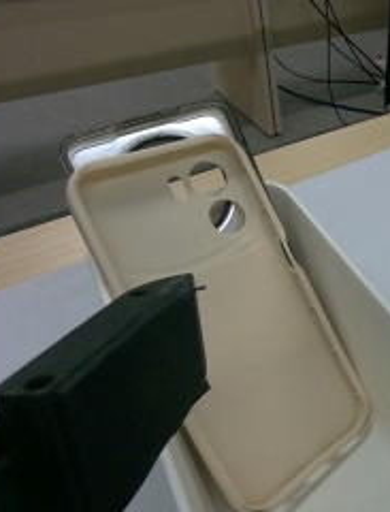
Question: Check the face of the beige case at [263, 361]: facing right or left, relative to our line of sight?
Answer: Right.

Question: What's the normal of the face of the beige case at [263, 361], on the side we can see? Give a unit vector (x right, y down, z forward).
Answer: (0.12, -0.18, -0.98)

